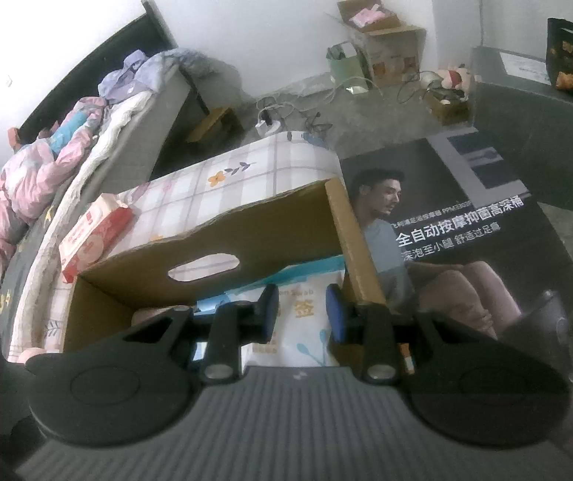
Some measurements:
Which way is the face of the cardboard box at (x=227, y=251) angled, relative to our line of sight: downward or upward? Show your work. Normal (right, down, forward): [0.08, 0.75, -0.66]
Result: Downward
